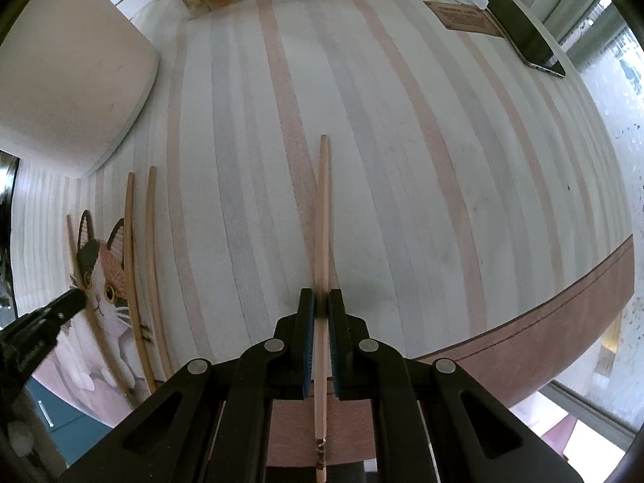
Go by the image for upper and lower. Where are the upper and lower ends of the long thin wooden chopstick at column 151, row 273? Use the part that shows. column 153, row 166 and column 169, row 378
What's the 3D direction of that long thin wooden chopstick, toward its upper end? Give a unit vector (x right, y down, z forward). (-0.06, -1.00, 0.03)
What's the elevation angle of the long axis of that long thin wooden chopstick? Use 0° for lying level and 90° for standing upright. 0 degrees
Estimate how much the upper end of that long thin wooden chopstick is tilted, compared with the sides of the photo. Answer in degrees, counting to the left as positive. 4
